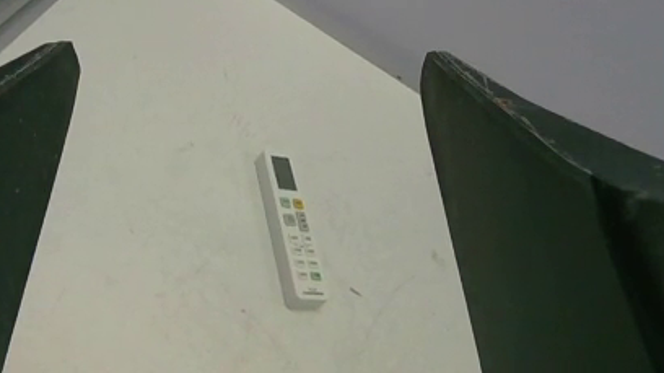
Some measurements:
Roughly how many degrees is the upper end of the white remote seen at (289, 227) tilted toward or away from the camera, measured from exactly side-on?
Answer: Away by 25 degrees.
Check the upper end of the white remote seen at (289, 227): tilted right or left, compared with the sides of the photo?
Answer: Left.
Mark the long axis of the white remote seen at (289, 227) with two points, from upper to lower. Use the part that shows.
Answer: (269, 150) and (310, 310)
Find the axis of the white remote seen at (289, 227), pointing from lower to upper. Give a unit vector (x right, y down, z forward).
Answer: x=-0.27, y=-0.85, z=0.45
